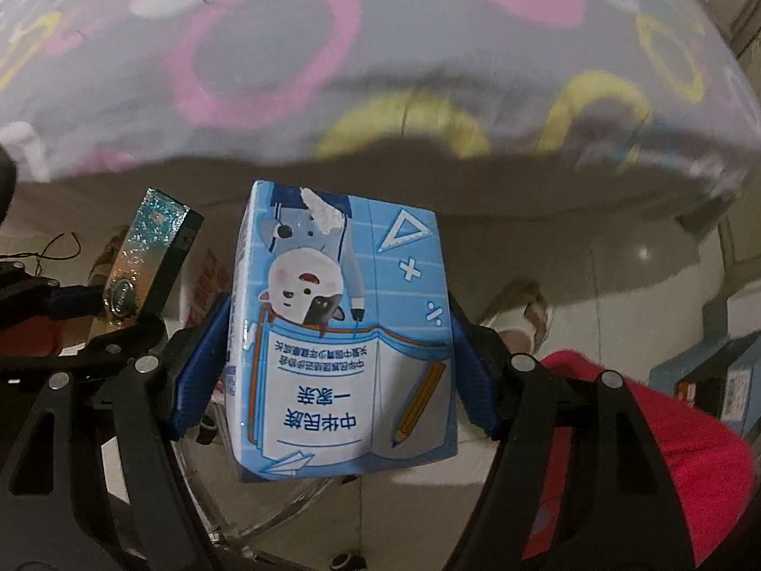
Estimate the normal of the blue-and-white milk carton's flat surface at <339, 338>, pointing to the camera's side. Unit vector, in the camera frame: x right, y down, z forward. x=0.39, y=-0.21, z=-0.90
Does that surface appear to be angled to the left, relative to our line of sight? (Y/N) N
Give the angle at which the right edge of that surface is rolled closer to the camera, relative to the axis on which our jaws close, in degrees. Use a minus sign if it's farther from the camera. -16
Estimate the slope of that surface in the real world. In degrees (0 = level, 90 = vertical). 19 degrees.
